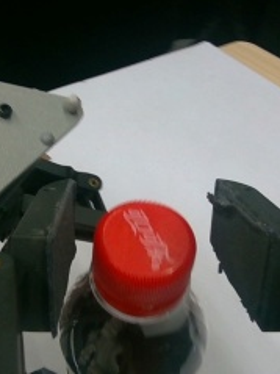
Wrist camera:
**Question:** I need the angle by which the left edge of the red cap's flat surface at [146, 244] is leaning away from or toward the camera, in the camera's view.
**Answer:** toward by 7 deg

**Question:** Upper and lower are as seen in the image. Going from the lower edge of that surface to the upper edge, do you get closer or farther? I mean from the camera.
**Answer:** farther

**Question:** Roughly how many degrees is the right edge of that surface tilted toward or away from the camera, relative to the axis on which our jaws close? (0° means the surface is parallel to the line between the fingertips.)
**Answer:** away by 1 deg

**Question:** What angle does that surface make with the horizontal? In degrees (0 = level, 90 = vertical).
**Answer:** 4 deg

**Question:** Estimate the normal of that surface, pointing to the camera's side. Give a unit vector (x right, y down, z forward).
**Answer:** [0.09, -0.67, -0.74]

